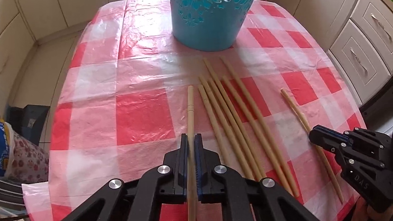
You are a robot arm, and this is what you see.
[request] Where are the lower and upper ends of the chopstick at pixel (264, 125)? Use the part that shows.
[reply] (296, 197) and (222, 56)
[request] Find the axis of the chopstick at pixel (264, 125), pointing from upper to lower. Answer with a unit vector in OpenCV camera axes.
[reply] [0.36, 0.84, -0.41]
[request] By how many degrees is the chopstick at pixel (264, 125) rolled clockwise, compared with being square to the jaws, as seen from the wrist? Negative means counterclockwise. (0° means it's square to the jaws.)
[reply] -27
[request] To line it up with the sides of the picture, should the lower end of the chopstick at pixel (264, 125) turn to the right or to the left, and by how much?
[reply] Turn it to the left by 28°
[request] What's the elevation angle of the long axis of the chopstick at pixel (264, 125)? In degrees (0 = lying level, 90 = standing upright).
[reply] 1°
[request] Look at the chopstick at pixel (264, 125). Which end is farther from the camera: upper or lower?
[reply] The upper end
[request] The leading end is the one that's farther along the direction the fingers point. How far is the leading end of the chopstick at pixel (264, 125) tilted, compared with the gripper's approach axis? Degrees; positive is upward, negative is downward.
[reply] 43
